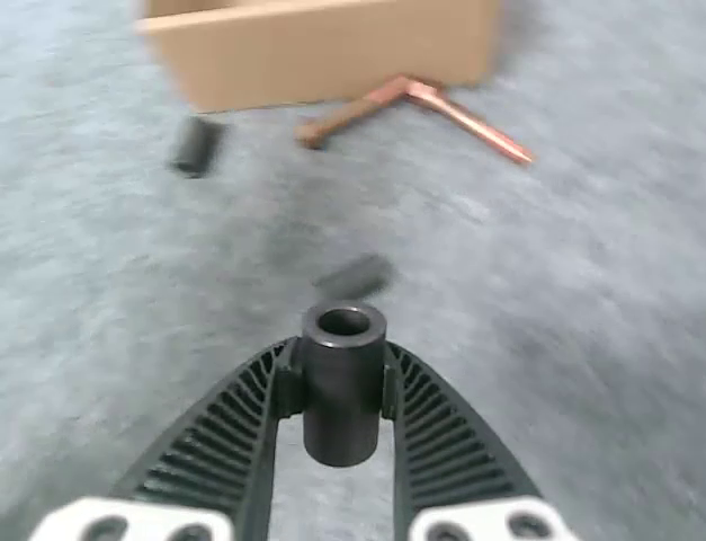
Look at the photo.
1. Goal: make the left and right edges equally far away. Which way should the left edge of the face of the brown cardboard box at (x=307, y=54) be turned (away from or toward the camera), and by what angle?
Turn it 4 degrees toward the camera.
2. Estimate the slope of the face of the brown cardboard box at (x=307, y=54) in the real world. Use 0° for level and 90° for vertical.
89 degrees.
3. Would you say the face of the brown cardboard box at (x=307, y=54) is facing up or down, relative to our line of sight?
Down.
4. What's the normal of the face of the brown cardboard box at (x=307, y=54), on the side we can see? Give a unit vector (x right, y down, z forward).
[0.00, 0.93, -0.36]
